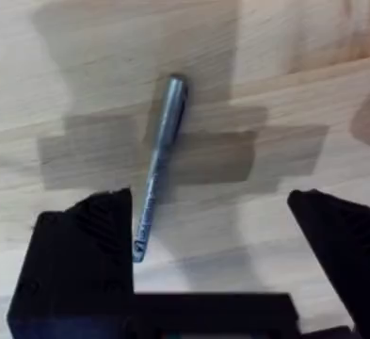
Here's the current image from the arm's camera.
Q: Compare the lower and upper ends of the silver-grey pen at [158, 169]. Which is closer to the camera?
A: upper
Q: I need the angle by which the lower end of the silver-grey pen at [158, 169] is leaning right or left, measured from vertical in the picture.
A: left by 14°
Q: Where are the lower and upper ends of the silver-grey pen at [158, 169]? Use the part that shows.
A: [135, 262] and [181, 75]
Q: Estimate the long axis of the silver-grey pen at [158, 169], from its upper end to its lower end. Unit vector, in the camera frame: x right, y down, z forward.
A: [-0.24, 0.83, 0.50]
